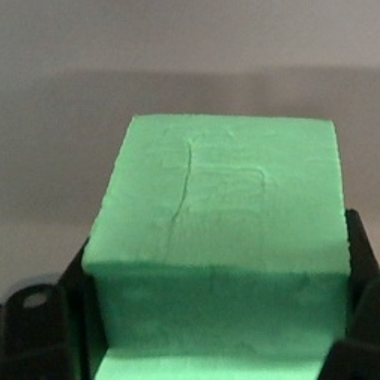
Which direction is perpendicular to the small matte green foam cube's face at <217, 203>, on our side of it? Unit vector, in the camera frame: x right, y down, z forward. x=-0.03, y=-0.75, z=-0.66
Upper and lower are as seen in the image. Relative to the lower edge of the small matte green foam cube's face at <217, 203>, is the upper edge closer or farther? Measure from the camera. farther
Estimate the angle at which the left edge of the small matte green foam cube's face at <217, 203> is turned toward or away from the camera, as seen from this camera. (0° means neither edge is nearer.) 0°
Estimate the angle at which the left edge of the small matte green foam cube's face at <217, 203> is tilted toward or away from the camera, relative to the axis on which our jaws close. 3° toward the camera
